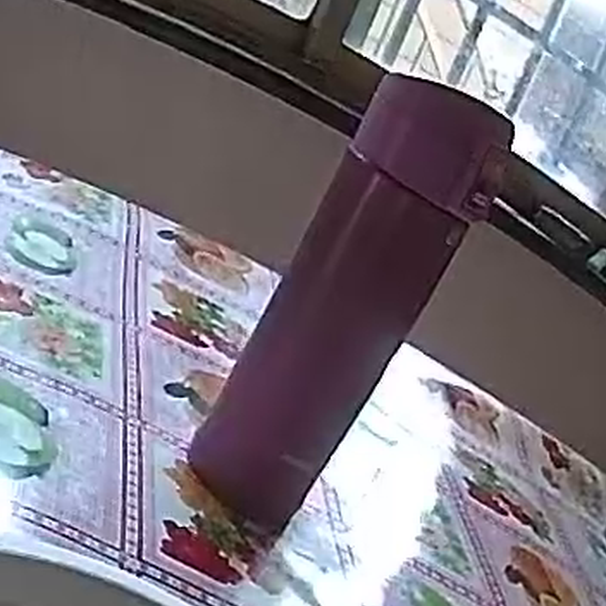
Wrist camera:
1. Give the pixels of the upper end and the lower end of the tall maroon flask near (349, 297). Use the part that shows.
(461, 87) and (222, 503)
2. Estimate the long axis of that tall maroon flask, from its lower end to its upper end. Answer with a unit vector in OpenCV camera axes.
[0.51, -0.82, -0.26]
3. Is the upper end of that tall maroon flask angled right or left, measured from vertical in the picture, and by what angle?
Right by 30°.
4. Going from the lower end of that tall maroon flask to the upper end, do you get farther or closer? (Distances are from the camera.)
Closer.
